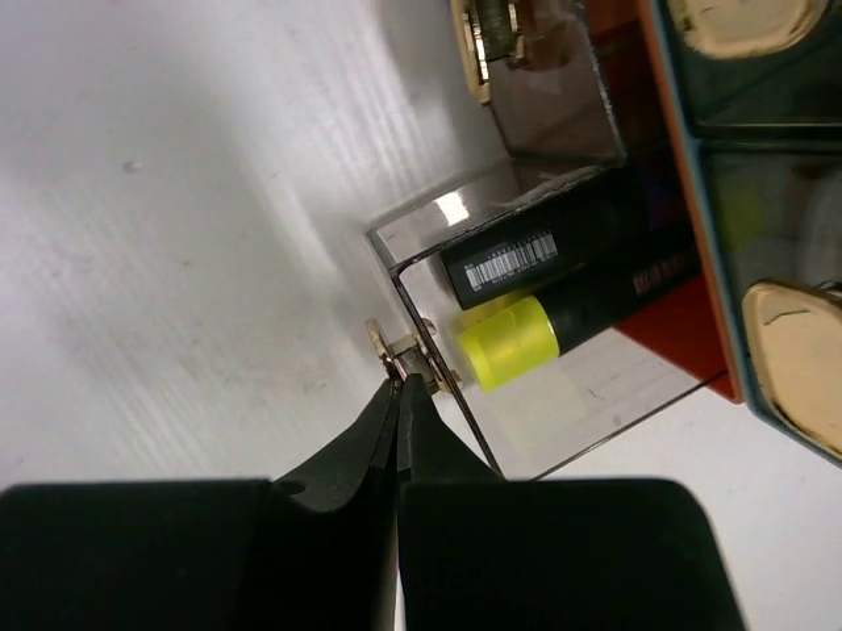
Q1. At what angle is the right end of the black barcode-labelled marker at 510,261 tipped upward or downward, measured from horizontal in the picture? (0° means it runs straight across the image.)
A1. Upward by 24 deg

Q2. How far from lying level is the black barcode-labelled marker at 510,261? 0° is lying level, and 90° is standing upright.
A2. 5 deg

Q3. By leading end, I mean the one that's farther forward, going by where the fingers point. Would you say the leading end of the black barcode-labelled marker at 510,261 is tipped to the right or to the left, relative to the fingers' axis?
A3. To the right

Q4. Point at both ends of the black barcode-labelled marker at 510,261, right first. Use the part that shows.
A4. 554,242 and 468,280

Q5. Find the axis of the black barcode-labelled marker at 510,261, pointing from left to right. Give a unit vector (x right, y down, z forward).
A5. [0.92, -0.40, 0.02]

